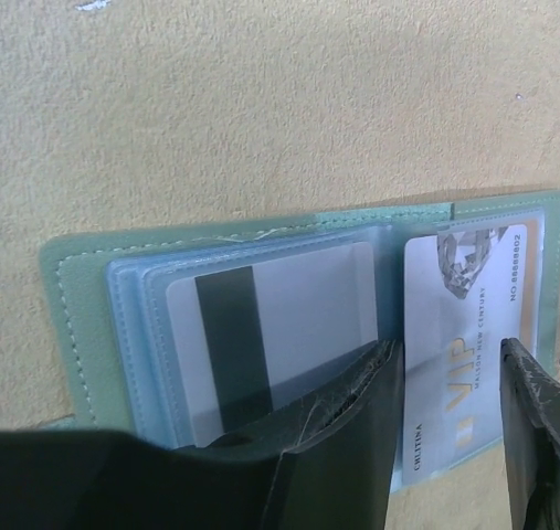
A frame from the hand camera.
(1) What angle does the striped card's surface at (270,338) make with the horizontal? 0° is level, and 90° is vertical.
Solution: 4 degrees
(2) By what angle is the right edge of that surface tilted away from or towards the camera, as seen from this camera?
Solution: 13 degrees away from the camera
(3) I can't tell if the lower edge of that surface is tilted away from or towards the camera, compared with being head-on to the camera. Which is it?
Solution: Away from the camera
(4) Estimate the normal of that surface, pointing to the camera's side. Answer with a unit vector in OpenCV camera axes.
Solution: (0.23, 0.20, -0.95)
